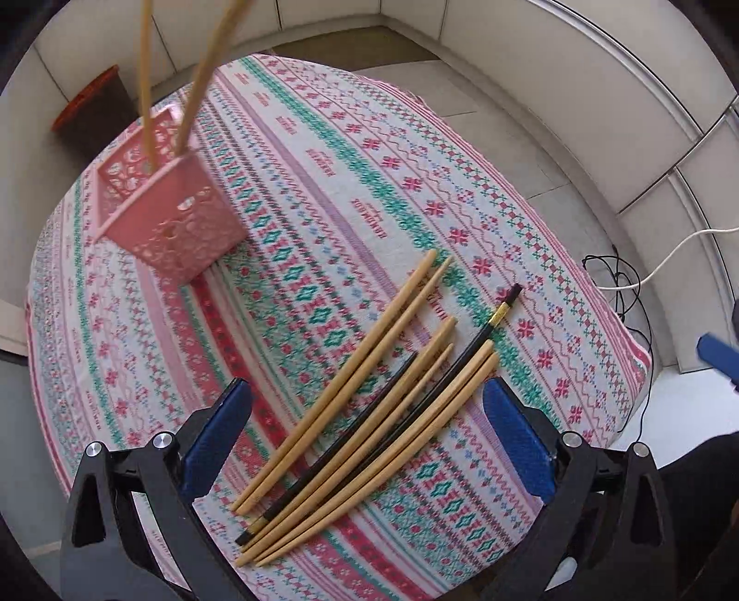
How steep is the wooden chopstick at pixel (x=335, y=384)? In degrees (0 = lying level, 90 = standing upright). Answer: 0 degrees
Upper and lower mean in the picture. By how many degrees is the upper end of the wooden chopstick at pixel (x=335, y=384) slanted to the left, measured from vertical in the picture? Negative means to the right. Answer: -38
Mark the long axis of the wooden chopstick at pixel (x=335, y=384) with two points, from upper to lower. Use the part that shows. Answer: (x=436, y=251) and (x=231, y=511)
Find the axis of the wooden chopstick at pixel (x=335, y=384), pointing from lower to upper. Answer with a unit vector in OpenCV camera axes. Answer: [0.60, -0.76, 0.23]
